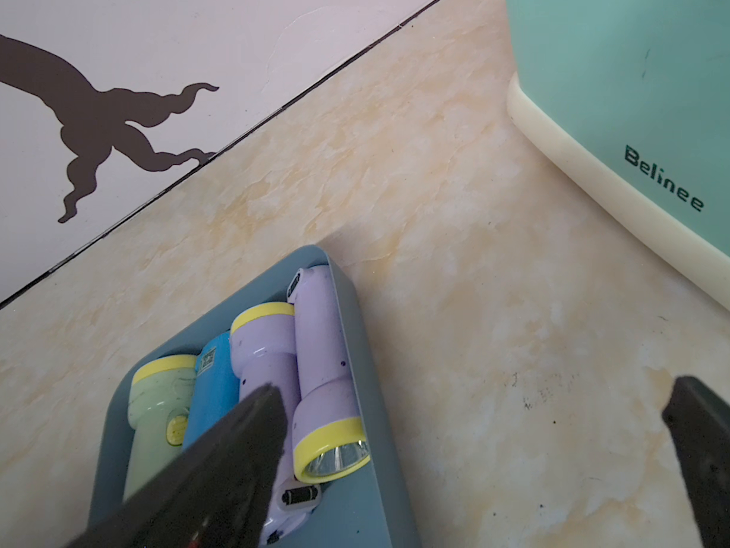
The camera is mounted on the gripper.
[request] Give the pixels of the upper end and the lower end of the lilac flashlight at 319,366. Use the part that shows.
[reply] 310,266 and 330,481
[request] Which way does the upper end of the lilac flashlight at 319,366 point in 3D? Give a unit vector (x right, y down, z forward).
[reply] (-0.18, -0.73, 0.66)
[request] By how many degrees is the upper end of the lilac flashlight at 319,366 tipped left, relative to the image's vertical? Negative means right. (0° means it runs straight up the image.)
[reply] 5
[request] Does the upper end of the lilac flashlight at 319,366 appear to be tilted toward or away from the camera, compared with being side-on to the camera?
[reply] away from the camera
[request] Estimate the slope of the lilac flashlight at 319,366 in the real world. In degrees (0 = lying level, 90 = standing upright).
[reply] 4°
